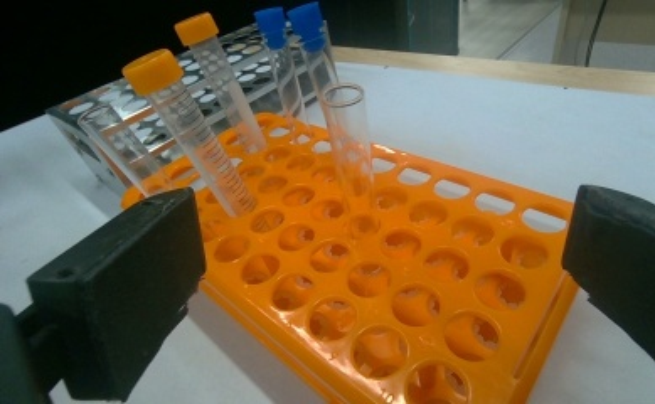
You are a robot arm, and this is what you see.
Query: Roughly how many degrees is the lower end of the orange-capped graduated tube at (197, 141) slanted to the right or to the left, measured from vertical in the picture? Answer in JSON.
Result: {"direction": "right", "degrees": 33}
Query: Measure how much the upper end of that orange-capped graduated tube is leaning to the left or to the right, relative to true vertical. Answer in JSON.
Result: {"direction": "left", "degrees": 6}
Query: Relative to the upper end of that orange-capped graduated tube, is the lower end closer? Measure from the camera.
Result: no
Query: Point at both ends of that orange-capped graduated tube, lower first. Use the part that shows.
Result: (245, 214) and (142, 56)
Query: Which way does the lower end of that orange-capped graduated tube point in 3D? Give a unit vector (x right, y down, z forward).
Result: (0.30, 0.70, 0.64)
